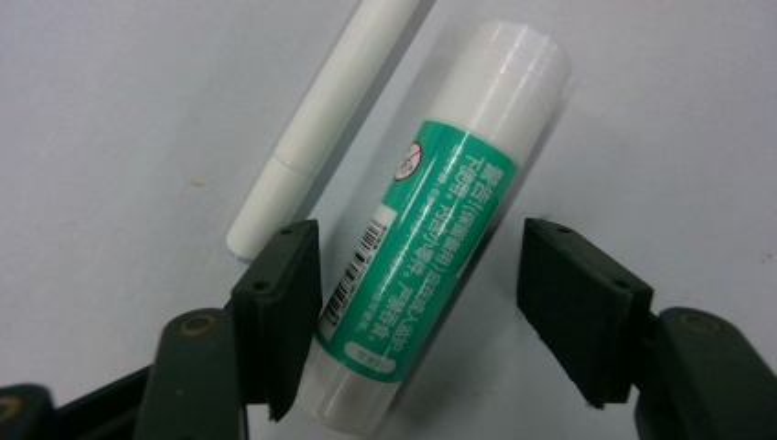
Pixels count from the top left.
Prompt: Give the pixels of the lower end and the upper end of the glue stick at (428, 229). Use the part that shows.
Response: (328, 425) and (530, 28)

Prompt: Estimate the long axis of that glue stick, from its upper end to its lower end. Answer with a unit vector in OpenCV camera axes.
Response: [-0.45, 0.89, 0.05]

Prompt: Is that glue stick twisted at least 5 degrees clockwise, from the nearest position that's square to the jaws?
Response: Yes.

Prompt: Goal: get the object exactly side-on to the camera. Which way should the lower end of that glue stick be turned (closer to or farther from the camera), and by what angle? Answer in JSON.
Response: {"turn": "closer", "degrees": 2}

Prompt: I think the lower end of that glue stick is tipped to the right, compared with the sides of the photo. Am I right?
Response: No.

